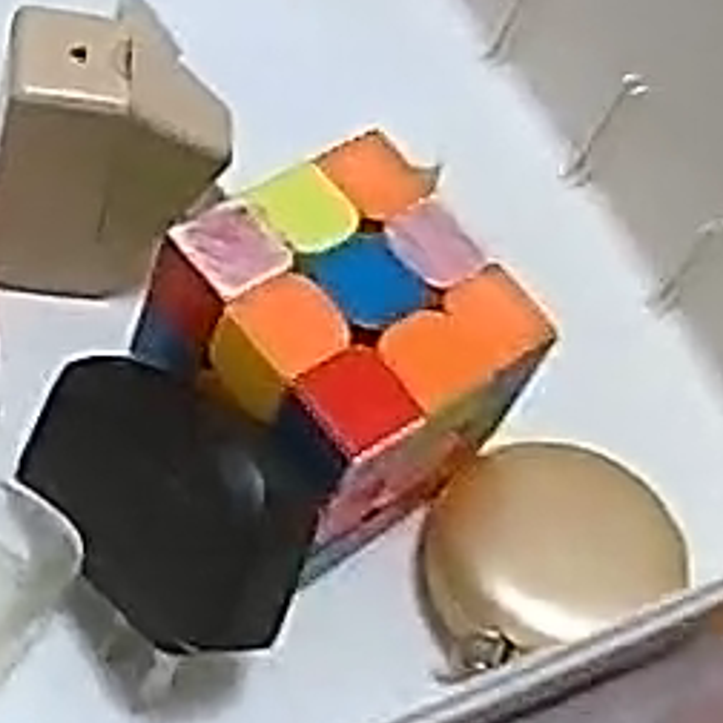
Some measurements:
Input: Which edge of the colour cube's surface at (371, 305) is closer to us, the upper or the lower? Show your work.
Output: Normal (right, down, forward): x=0.29, y=-0.54, z=-0.79
Result: lower
